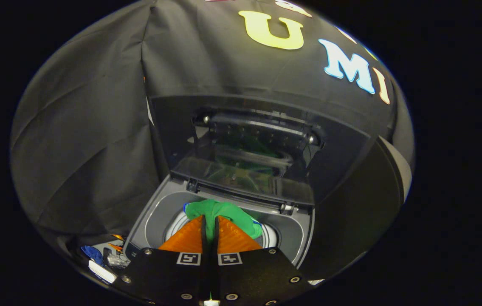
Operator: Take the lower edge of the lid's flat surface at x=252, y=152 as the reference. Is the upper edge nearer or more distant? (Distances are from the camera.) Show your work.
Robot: Normal (right, down, forward): (-0.19, 0.59, -0.79)
Result: Nearer.
